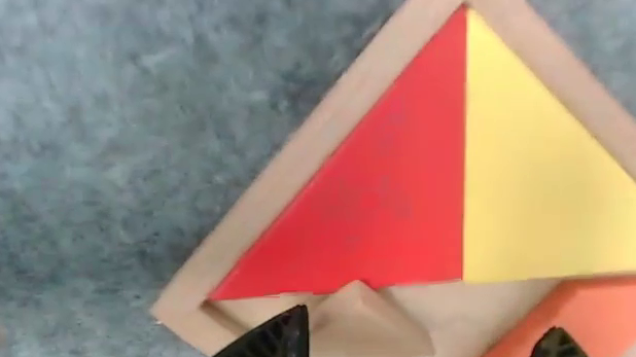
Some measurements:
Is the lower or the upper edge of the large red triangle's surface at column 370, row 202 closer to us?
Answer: upper
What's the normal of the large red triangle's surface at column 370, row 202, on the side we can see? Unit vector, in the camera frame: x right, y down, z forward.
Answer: [-0.02, 0.14, -0.99]
